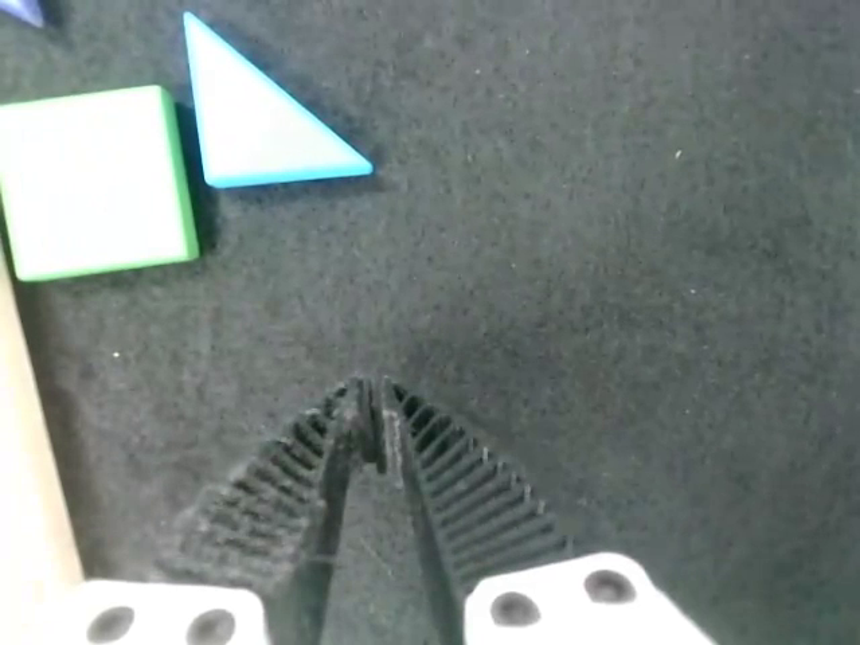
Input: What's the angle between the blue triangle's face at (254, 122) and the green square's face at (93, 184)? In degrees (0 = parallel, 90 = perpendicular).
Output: 1 deg
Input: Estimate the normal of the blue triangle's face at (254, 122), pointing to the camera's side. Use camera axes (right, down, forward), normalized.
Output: x=0.08, y=0.10, z=-0.99
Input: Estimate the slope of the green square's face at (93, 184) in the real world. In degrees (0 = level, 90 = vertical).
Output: 1 deg
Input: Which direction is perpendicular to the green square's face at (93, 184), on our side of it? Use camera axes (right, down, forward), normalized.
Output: x=0.07, y=0.09, z=-0.99
